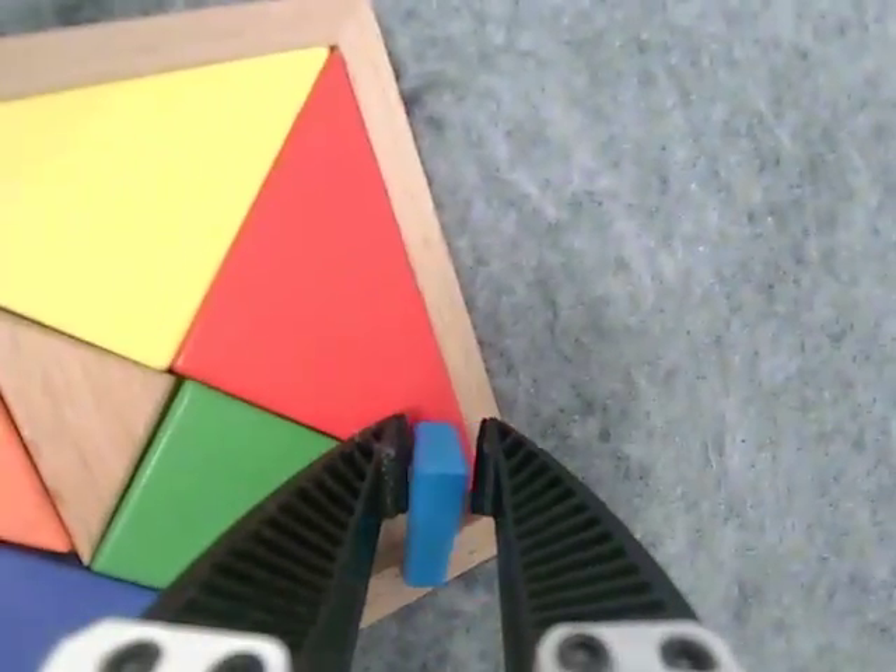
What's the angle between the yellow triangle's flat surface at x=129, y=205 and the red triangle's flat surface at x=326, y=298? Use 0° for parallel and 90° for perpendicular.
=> 2°
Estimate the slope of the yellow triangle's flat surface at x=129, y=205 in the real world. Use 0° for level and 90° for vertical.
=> 3°
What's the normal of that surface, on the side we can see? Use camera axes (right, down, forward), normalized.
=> (0.42, -0.02, -0.91)
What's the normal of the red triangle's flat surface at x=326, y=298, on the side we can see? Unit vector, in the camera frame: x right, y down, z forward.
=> (0.43, 0.00, -0.90)
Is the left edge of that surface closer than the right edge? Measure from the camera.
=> Yep
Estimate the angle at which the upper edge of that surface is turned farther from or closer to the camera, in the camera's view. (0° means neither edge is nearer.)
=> 3° farther from the camera
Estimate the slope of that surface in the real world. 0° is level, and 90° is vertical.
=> 3°
